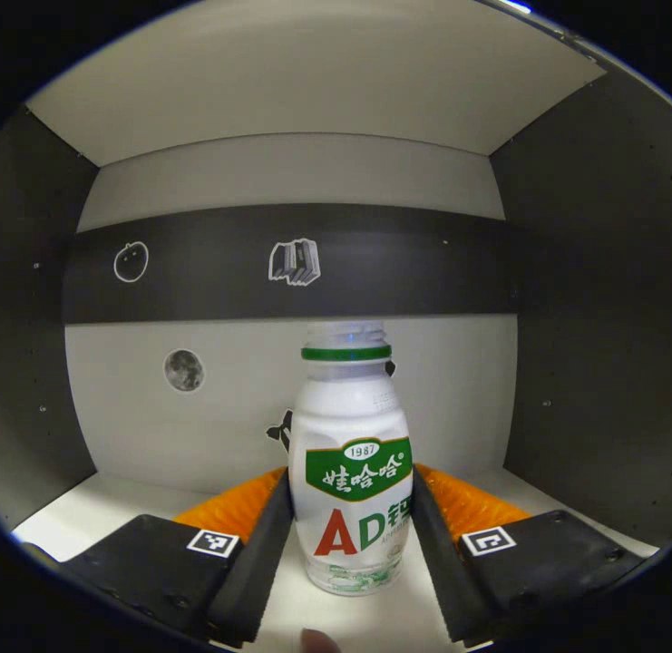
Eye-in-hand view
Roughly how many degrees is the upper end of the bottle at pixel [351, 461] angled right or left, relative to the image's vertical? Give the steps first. Ends: upper [341, 322]; lower [363, 595]
Result: 5 degrees left
